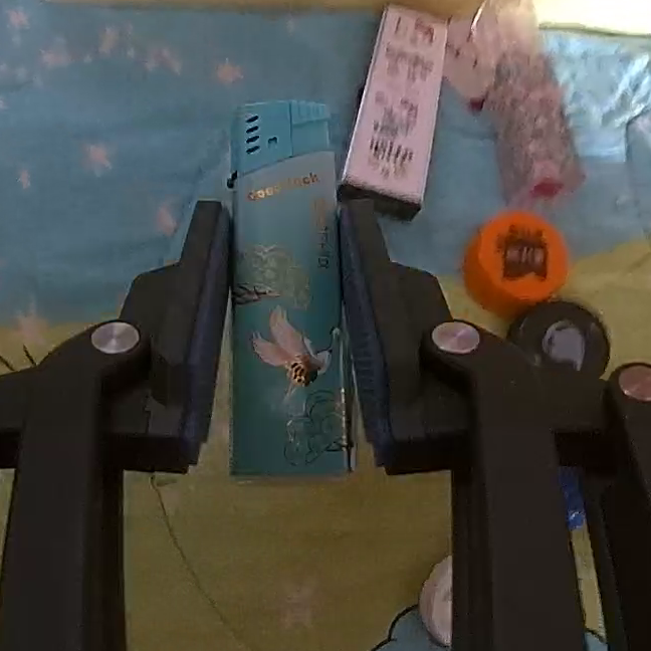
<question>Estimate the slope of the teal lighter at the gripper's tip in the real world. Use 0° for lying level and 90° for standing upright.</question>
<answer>4 degrees</answer>
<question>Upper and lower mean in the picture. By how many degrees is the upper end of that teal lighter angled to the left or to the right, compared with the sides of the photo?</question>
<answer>1 degree left</answer>
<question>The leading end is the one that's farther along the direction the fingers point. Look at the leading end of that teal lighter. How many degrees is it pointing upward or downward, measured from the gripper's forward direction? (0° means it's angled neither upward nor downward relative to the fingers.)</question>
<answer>39 degrees up</answer>
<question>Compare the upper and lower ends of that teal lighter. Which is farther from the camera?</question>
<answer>upper</answer>
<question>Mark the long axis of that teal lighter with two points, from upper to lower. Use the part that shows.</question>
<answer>(281, 101) and (290, 476)</answer>
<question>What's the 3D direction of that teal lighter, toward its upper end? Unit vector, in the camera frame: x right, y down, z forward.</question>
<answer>[-0.05, -0.98, 0.20]</answer>
